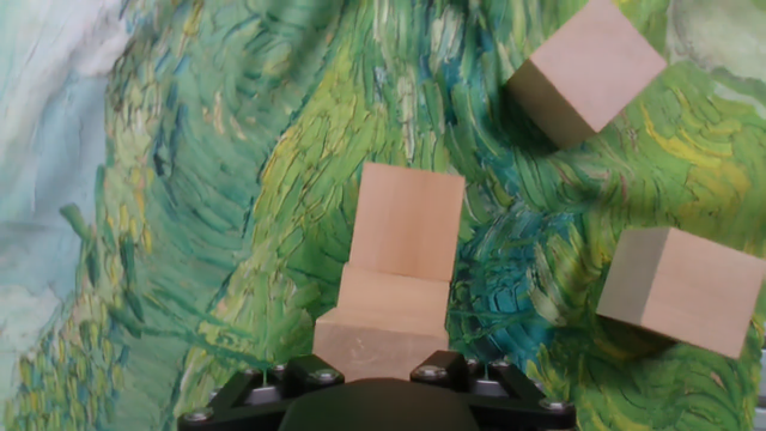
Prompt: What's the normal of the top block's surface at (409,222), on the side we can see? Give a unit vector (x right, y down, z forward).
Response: (0.05, -0.02, -1.00)

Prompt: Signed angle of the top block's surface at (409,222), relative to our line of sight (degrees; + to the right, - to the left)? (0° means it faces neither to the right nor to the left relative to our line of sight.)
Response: 5

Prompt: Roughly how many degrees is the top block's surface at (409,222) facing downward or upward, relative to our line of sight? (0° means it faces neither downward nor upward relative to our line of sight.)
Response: up by 1°

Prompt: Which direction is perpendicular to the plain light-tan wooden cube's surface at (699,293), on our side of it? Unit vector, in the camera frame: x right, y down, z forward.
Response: (0.03, -0.05, -1.00)

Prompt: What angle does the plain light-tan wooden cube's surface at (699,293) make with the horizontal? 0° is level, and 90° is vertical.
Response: 1°

